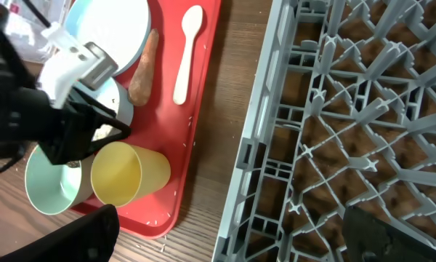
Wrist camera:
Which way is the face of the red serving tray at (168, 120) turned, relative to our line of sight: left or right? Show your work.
Normal (right, down, forward): x=-0.35, y=-0.11, z=-0.93
Result: left
